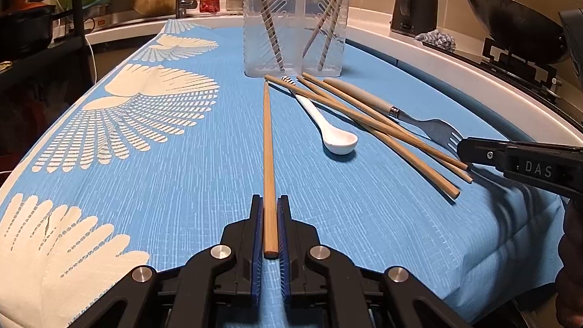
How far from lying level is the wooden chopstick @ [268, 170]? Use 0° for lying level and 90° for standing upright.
2 degrees.

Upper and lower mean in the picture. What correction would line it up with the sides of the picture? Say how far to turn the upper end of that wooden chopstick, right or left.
Turn it 2 degrees right.

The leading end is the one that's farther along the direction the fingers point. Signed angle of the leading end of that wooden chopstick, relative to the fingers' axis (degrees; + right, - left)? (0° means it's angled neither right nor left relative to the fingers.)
-1

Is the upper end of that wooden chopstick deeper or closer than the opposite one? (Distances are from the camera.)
Deeper.

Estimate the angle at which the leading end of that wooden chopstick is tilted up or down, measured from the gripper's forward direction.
14 degrees up.

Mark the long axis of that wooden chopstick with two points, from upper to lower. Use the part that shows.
[266, 81] and [271, 259]

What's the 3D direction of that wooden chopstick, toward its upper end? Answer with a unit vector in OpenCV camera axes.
(-0.09, -0.57, 0.81)

